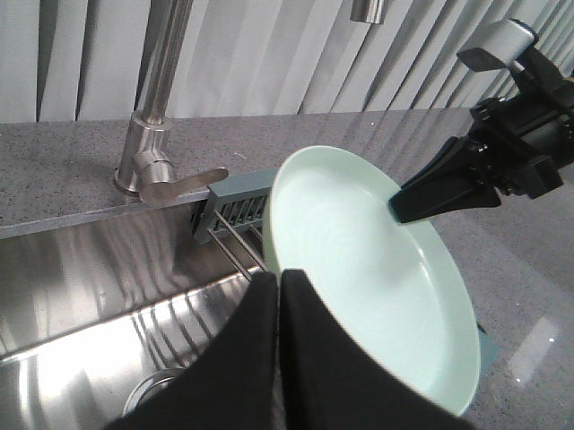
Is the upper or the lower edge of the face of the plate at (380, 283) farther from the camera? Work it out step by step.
Normal (right, down, forward): (0.58, -0.52, -0.63)
Result: the upper edge

